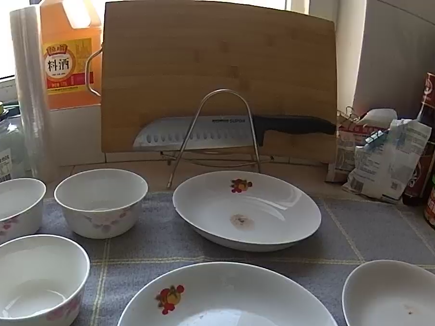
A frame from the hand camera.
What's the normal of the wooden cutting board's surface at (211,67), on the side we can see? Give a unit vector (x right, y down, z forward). (0.15, -0.01, -0.99)
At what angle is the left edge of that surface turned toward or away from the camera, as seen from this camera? 8° toward
